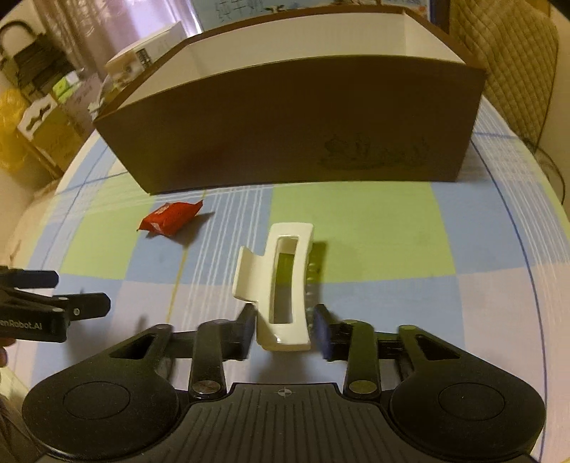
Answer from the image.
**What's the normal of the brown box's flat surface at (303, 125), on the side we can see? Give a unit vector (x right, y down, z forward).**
x=-0.13, y=0.84, z=-0.52

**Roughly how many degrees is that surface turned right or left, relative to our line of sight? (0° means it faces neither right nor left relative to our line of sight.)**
6 degrees left.

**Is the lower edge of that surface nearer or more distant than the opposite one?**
More distant.

